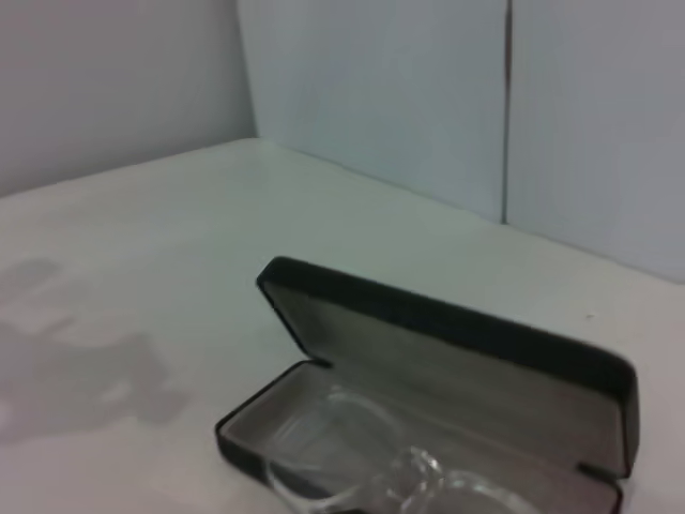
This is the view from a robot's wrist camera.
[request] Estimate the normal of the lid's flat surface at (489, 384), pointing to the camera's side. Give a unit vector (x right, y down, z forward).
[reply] [-0.51, 0.74, -0.43]
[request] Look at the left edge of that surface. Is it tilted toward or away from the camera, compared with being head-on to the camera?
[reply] Away from the camera.
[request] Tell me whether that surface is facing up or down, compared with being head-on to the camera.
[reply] Down.
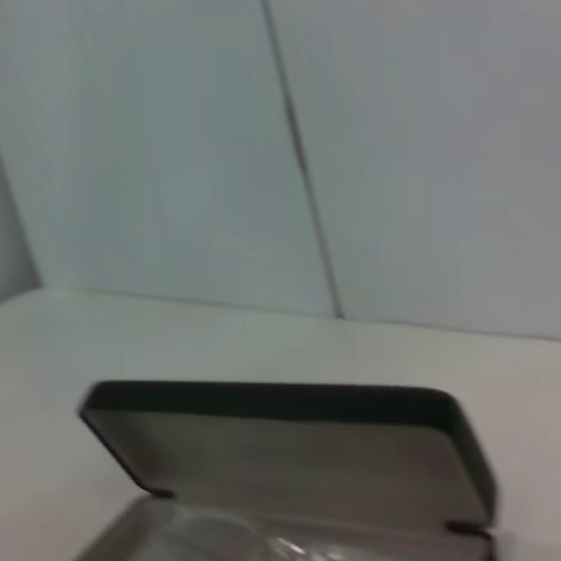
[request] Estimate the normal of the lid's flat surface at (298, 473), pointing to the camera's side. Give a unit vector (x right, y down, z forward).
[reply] [-0.28, 0.74, -0.61]
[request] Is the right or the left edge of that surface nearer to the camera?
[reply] The right edge.
